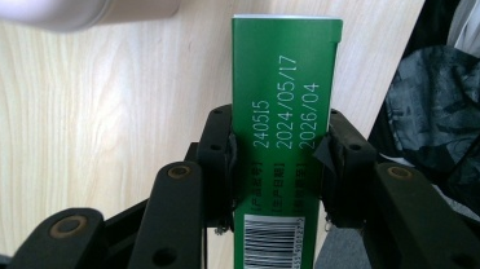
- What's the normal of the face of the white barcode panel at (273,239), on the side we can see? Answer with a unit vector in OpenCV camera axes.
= [-0.07, 0.32, -0.95]
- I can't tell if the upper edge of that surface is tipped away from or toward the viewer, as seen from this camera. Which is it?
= Toward.
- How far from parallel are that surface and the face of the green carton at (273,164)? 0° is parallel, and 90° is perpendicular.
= 1 deg.
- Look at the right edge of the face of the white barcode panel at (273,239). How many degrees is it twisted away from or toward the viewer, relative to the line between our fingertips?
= Toward by 2 deg.
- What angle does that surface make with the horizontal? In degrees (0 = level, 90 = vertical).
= 5 deg.
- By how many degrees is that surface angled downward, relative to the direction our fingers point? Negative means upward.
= -4
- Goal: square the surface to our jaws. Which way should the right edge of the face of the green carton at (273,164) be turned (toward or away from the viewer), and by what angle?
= Turn it away from the viewer by 2 deg.
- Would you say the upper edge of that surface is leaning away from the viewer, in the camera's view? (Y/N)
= N
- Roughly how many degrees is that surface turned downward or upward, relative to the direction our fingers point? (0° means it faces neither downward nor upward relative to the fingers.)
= Up by 4 deg.
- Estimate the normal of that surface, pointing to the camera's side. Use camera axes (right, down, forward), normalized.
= [-0.06, 0.33, -0.94]
